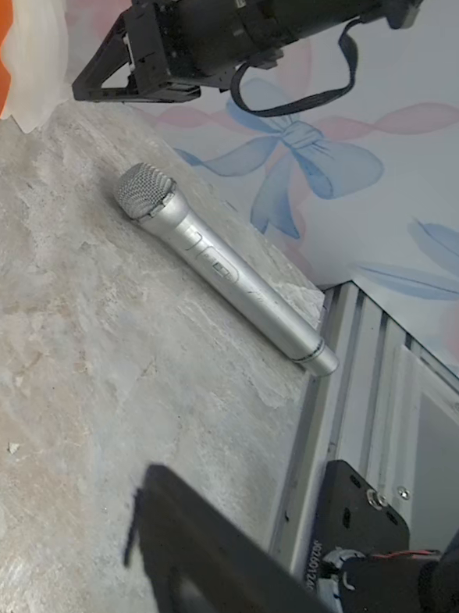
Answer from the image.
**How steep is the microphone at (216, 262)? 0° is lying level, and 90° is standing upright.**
4°

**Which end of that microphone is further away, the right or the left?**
Right

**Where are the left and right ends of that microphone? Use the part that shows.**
(123, 173) and (330, 372)

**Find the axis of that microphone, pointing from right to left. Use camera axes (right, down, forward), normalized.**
x=-0.60, y=-0.62, z=-0.51

